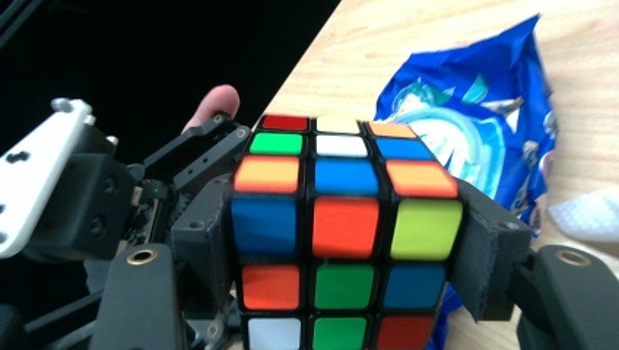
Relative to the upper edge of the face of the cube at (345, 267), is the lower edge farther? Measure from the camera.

yes

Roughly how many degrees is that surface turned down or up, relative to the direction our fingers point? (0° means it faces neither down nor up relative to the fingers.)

5° down

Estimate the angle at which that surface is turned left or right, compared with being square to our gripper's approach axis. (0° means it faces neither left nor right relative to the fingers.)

2° right

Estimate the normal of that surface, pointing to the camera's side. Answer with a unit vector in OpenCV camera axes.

(0.03, 0.38, -0.92)

